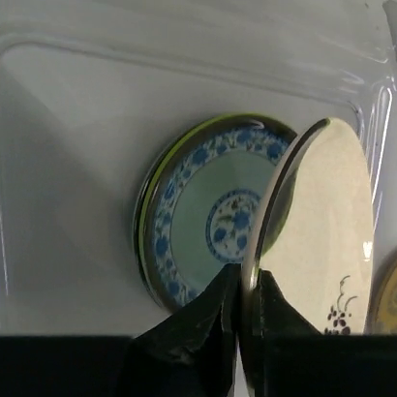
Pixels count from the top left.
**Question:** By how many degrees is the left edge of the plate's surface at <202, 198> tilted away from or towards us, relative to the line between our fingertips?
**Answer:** 40 degrees towards us

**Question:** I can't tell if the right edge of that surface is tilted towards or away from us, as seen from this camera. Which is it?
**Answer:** away from us

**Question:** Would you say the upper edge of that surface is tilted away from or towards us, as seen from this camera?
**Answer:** towards us

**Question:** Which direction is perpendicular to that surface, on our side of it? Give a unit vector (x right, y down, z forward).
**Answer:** x=0.50, y=0.16, z=-0.85

